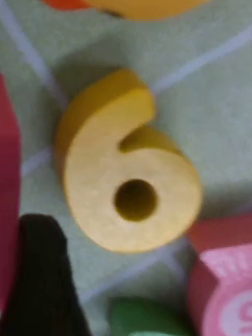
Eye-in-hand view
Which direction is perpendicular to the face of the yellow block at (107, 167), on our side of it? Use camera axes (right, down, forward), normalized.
(0.28, 0.44, -0.86)
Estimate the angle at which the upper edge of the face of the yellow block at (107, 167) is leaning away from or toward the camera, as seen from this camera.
27° toward
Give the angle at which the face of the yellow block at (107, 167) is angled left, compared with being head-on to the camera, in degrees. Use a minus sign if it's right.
-16
